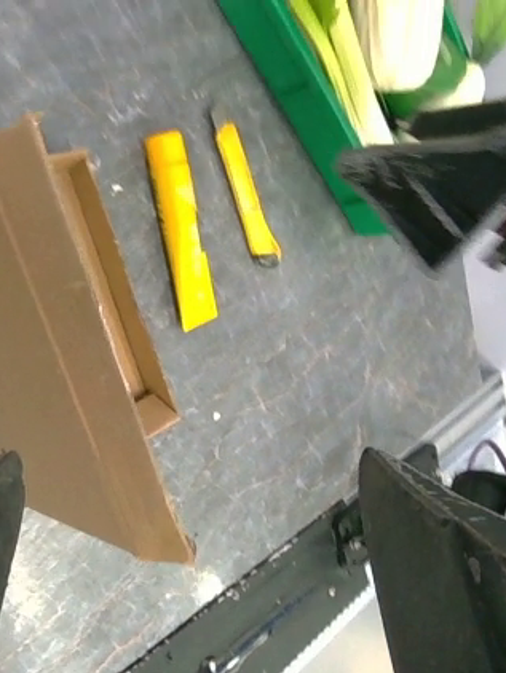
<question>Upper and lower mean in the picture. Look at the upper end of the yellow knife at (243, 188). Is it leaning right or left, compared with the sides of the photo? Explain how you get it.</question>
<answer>Ends: upper (216, 103); lower (269, 268)
Result: Left</answer>
